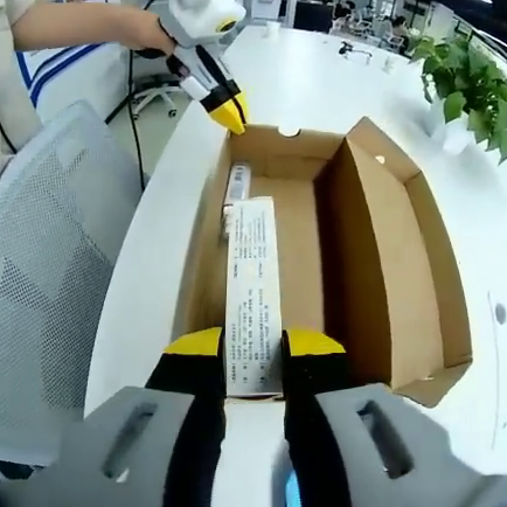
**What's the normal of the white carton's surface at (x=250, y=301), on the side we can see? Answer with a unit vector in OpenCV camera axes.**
x=0.00, y=-0.44, z=-0.90

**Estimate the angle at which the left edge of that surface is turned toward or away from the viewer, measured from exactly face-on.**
1 degree away

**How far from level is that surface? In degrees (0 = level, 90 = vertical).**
3 degrees

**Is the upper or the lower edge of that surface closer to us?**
lower

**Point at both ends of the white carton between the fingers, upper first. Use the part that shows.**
(x=253, y=197) and (x=253, y=397)

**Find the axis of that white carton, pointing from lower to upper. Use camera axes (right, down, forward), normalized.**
x=0.00, y=-0.90, z=0.44

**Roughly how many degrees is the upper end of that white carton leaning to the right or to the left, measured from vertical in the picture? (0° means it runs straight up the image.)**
0 degrees

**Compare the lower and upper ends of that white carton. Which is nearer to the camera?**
lower

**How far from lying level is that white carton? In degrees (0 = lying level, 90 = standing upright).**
2 degrees

